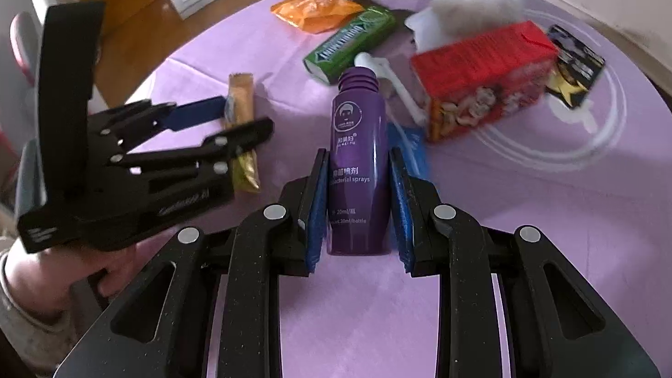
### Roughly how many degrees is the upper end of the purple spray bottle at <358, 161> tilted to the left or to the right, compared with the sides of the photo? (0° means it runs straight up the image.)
1 degree to the left

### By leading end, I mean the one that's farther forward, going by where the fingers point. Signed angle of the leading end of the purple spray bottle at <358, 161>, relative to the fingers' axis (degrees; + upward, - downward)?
44

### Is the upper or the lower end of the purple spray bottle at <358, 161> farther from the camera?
The upper end

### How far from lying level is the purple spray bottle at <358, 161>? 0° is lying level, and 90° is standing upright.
9 degrees

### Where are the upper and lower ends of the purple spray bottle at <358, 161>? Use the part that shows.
<357, 67> and <359, 254>

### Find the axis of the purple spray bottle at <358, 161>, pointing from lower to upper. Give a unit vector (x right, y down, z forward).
[0.02, -0.98, 0.19]

